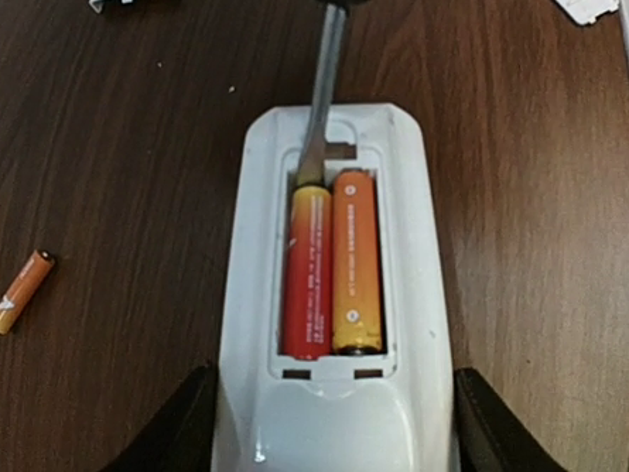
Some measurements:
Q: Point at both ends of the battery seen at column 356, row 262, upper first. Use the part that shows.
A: column 353, row 171 and column 358, row 353
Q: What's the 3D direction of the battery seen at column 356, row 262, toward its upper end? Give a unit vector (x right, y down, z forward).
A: x=0.02, y=-0.88, z=0.47
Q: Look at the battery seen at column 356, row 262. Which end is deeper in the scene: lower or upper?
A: upper
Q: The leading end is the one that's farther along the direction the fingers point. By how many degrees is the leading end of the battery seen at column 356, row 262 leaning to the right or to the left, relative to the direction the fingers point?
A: 1° left
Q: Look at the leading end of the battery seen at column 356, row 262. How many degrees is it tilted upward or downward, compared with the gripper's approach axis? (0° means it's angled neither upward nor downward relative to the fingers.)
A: 27° up
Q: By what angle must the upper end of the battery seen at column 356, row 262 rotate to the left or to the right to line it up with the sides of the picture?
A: turn it 2° right
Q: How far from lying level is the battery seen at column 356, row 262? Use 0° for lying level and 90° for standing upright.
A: 14°
